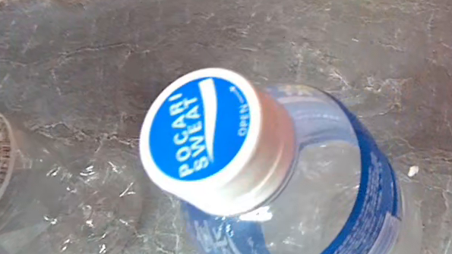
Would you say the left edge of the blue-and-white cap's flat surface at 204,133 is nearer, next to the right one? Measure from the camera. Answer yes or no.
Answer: No
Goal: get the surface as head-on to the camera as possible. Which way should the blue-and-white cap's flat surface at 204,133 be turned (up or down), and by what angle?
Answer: Turn it down by 19°
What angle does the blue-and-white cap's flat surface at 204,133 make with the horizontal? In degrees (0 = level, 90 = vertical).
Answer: 1°
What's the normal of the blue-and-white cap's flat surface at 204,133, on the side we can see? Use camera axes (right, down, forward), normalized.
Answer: x=-0.43, y=-0.29, z=-0.85
